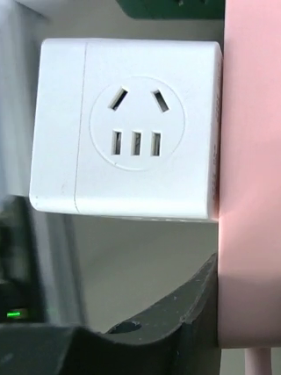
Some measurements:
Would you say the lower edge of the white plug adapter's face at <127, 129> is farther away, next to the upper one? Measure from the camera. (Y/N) N
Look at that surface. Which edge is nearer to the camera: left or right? the right edge
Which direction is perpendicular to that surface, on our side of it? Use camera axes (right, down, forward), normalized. (-0.40, -0.14, -0.91)
